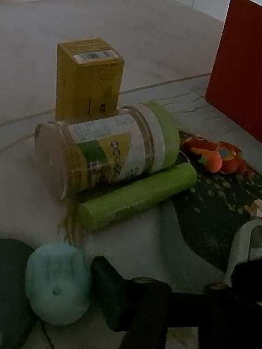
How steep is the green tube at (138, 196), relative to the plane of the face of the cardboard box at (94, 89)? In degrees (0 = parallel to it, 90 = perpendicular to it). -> 9 degrees
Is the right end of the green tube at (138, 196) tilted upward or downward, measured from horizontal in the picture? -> Up
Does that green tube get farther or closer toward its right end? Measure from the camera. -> Farther
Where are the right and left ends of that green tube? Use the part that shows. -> (195, 170) and (81, 221)
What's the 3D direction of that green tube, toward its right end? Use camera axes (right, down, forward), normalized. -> x=0.80, y=-0.32, z=0.51
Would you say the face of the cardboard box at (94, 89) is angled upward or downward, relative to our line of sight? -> Down
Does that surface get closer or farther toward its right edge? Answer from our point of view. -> Farther
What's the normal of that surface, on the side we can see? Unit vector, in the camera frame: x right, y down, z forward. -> x=0.45, y=0.68, z=-0.57
